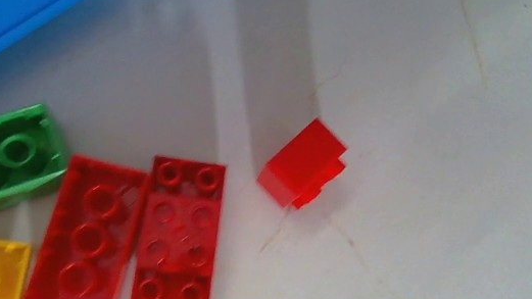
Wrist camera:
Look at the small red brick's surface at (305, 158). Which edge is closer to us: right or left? Left
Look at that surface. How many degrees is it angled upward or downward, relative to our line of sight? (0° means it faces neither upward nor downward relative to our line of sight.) Up by 17°
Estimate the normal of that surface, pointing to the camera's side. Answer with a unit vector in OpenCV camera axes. x=0.17, y=-0.30, z=-0.94
